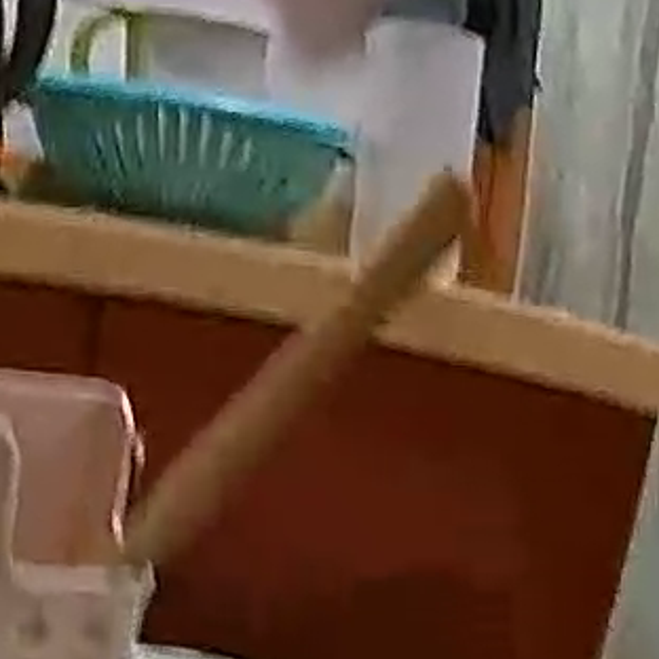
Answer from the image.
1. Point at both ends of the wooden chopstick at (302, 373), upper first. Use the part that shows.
(470, 189) and (126, 555)
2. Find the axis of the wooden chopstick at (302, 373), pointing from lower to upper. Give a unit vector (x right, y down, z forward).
[0.69, -0.72, -0.07]
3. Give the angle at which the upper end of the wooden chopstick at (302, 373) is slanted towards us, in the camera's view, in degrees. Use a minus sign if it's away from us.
7
